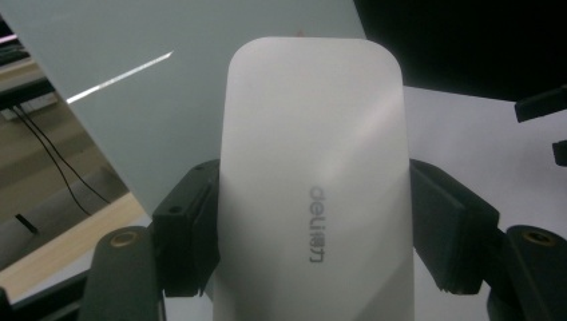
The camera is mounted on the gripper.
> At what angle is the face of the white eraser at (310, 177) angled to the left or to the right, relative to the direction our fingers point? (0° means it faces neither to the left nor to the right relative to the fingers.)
2 degrees right
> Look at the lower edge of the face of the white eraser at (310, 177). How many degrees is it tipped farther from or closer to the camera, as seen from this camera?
7 degrees closer
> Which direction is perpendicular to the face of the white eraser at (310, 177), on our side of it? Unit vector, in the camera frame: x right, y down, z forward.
[0.03, -0.17, -0.99]
